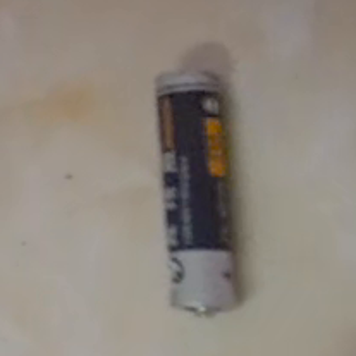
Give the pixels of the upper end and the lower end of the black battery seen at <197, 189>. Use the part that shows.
<188, 65> and <207, 315>
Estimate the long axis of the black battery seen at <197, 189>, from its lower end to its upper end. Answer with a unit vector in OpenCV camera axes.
x=-0.05, y=-0.99, z=0.16
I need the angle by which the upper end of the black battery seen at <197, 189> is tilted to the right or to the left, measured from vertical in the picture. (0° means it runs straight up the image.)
Left by 4°.
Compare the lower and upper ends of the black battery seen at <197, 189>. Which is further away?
Upper.
